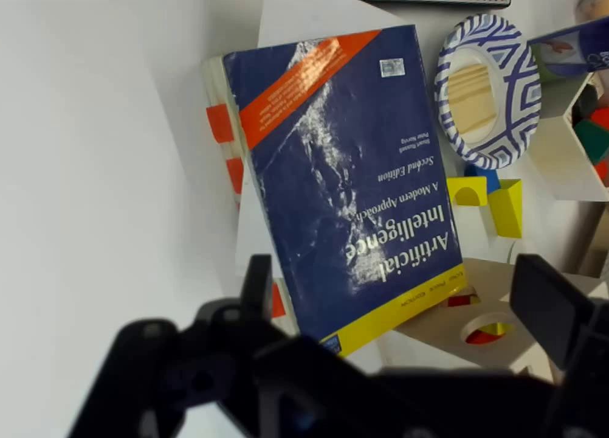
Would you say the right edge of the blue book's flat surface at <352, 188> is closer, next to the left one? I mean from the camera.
no

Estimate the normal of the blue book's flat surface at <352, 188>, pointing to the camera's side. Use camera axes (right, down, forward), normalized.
(0.50, 0.07, -0.87)

